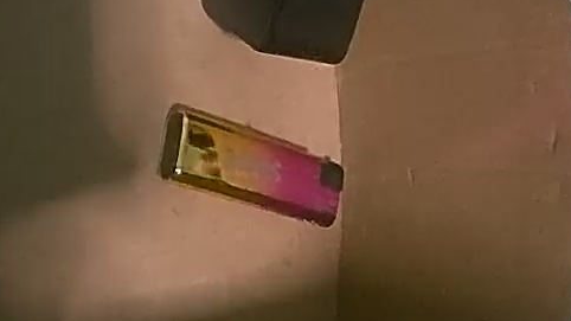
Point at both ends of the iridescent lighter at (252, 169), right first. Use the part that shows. (341, 203) and (161, 136)
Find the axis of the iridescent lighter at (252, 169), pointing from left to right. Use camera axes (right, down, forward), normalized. [0.69, 0.25, 0.68]
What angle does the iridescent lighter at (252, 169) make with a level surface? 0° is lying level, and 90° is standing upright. 1°
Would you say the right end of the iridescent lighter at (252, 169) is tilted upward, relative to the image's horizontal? no
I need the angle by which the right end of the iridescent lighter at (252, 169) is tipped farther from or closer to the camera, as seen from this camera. farther by 42°
